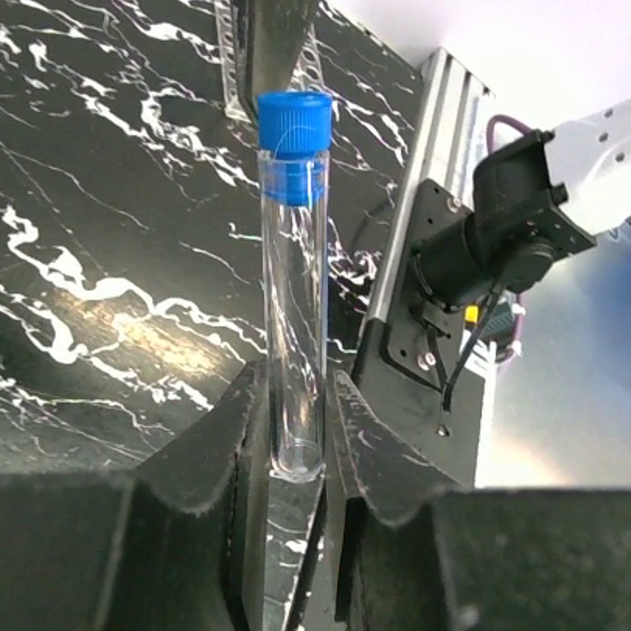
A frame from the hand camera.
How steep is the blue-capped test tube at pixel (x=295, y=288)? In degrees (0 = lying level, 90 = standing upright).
43 degrees.
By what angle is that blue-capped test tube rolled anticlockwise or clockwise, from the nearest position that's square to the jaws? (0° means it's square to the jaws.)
Anticlockwise by 1 degree.
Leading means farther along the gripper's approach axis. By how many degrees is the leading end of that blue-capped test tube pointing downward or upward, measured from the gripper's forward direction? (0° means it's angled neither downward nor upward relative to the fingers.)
Up by 69 degrees.
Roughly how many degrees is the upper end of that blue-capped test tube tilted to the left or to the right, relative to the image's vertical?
Left by 1 degree.
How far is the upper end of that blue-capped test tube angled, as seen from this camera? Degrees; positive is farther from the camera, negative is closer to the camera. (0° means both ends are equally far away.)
-30
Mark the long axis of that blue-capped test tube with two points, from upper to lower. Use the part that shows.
(x=292, y=92) and (x=298, y=481)
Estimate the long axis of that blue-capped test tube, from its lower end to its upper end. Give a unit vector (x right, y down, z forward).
(0.00, -0.87, -0.49)
